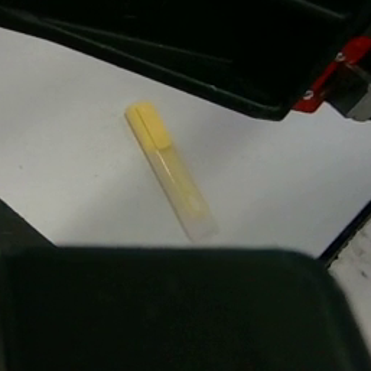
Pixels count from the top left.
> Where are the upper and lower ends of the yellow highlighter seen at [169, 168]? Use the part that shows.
[135, 103] and [206, 238]
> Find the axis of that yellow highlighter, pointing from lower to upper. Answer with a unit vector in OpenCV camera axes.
[-0.43, -0.90, 0.07]
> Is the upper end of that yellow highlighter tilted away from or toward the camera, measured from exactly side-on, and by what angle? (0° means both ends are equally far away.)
away by 6°
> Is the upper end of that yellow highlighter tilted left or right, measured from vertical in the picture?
left
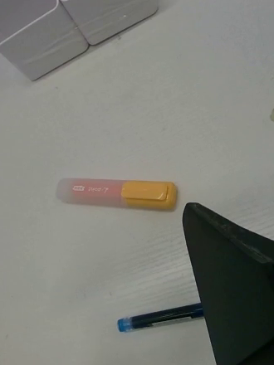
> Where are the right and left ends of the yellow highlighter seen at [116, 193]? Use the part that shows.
[176, 196] and [56, 189]
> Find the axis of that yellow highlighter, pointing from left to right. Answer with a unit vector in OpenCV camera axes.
[0.85, 0.02, -0.53]
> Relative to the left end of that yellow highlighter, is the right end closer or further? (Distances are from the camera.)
closer
